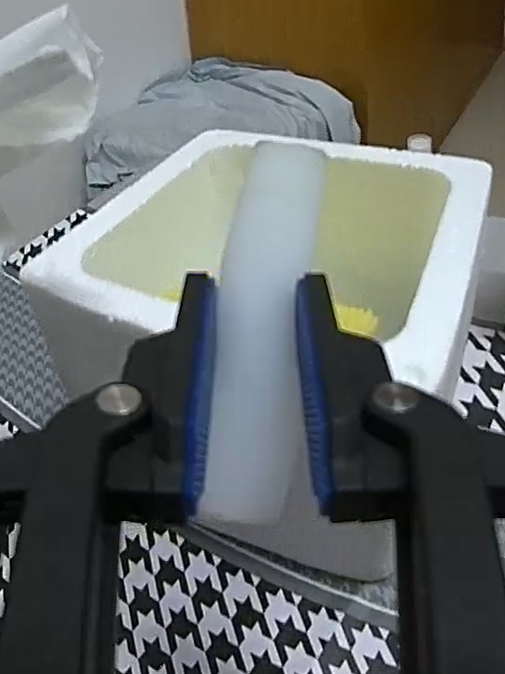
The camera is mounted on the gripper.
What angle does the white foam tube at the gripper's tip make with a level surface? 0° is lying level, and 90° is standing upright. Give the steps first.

Ends: lower column 243, row 522; upper column 277, row 142
Axis, upper to lower (right, down, forward): x=-0.09, y=0.96, z=-0.25
Up: x=-0.09, y=-0.71, z=-0.70
Result: 30 degrees

